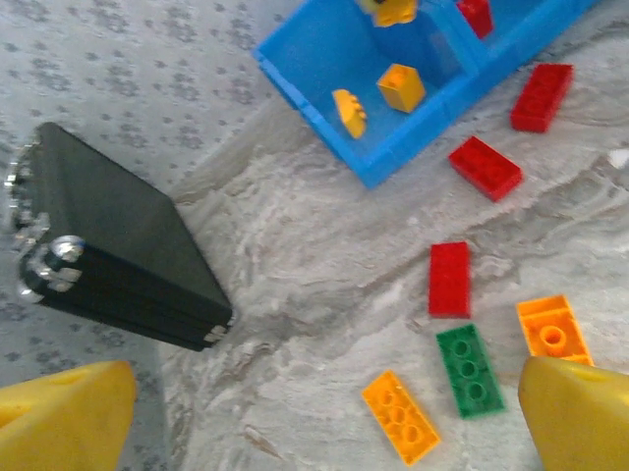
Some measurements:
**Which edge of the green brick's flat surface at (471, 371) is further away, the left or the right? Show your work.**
Normal (right, down, forward): [-0.47, -0.45, -0.76]
Result: left

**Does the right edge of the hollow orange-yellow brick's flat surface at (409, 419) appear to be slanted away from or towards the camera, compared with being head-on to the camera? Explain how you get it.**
Normal (right, down, forward): [-0.48, -0.46, -0.75]
Result: towards

